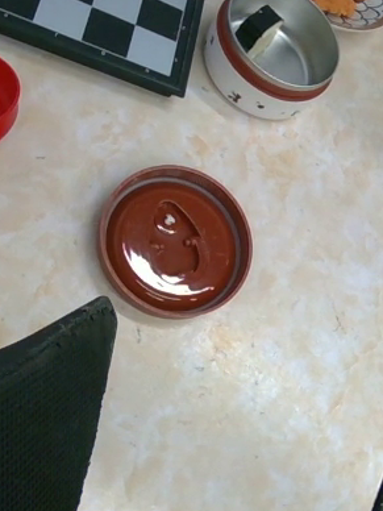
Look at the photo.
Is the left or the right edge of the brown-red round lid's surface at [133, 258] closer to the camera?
Left

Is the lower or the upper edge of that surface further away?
Upper

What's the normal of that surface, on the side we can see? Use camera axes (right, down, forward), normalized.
(0.34, -0.27, -0.90)

